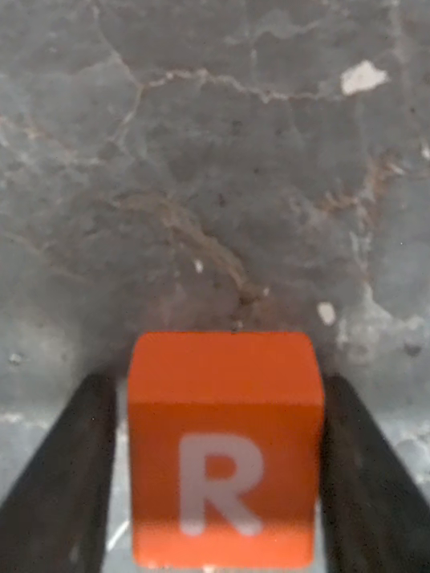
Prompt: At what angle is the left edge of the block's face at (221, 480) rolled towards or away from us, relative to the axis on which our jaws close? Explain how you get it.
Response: Normal (right, down, forward): [-0.01, 0.48, -0.88]
Line between the fingertips: [1.00, 0.01, -0.02]
Result: Towards us by 1 degree

